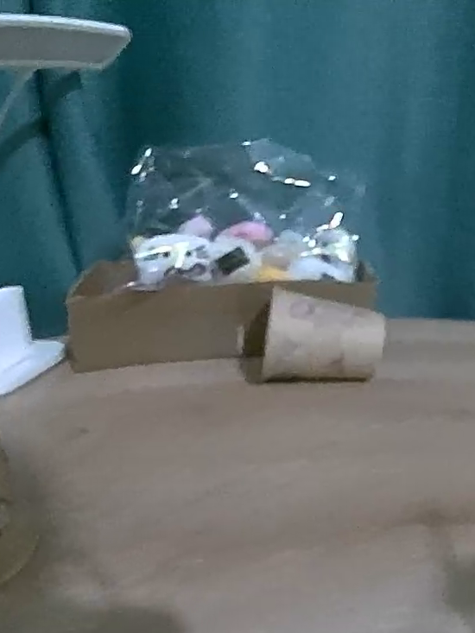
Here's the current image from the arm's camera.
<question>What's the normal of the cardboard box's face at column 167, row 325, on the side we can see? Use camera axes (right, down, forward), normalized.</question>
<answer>x=-0.01, y=0.40, z=-0.92</answer>
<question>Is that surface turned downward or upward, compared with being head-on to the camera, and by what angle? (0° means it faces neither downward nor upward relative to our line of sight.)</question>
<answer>24 degrees down</answer>
